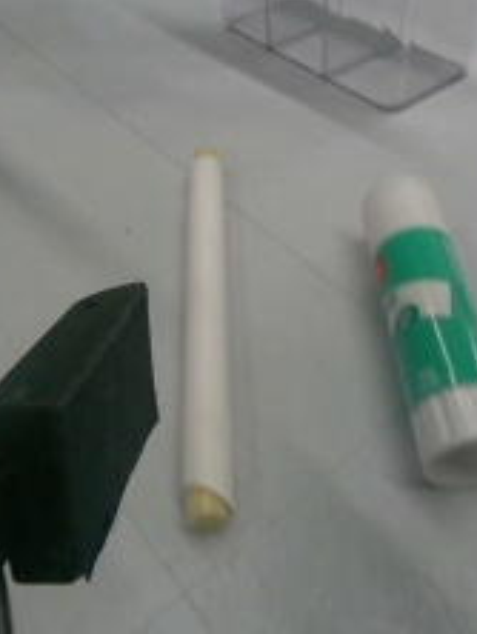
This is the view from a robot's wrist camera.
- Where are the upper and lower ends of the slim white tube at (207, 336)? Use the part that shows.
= (206, 149) and (209, 530)
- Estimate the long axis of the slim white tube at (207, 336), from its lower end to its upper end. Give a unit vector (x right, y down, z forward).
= (-0.04, -0.76, 0.65)
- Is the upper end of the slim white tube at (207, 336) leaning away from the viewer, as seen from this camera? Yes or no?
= Yes
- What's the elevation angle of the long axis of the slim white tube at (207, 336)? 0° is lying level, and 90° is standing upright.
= 0 deg
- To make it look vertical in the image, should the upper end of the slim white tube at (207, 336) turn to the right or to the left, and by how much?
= 0 deg
